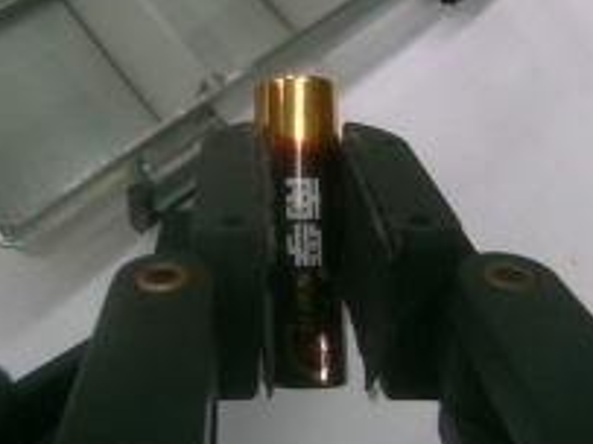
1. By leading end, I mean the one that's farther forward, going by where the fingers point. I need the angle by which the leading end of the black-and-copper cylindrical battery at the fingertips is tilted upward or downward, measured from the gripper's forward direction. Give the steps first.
Ends: upper (305, 76); lower (307, 387)
Axis, lower to upper (right, down, forward): x=0.00, y=-0.99, z=0.11
Fingers: x=-0.08, y=-0.42, z=0.90
Result: 58 degrees upward.
